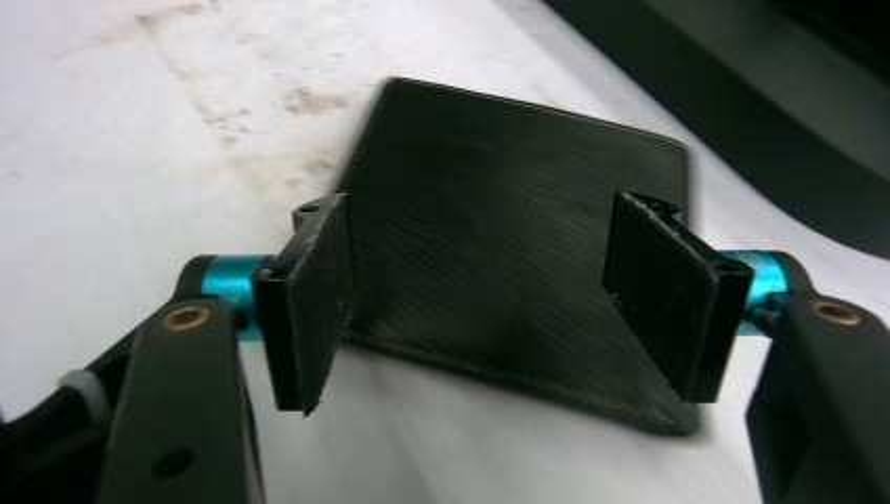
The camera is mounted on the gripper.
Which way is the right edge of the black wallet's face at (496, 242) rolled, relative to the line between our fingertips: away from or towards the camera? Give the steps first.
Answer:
Normal (right, down, forward): x=0.15, y=-0.50, z=-0.85
Line between the fingertips: x=1.00, y=0.01, z=0.01
Result: away from the camera
